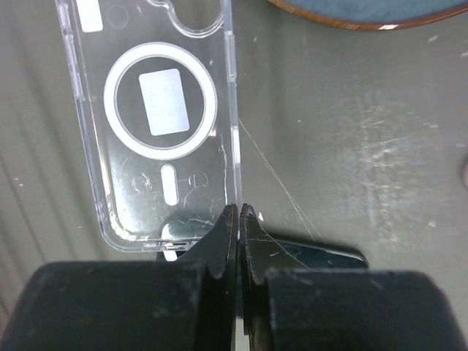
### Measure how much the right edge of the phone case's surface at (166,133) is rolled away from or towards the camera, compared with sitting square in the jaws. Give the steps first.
Normal (right, down, forward): (0.05, 0.27, -0.96)
Line between the fingertips: (1.00, 0.00, -0.03)
Result: 5° away from the camera

